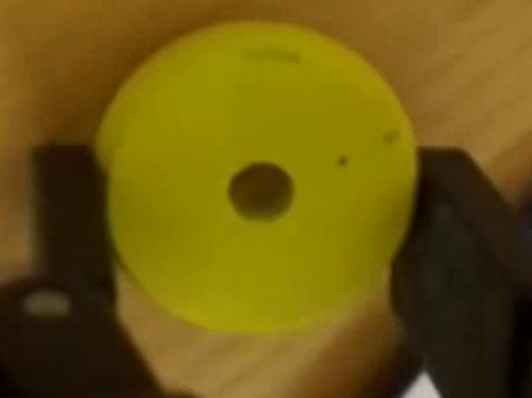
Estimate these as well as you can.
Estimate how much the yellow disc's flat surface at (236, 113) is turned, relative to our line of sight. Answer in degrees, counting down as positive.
14
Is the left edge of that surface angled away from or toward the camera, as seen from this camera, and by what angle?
8° toward the camera
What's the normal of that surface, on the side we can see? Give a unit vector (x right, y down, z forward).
[0.16, 0.30, -0.94]
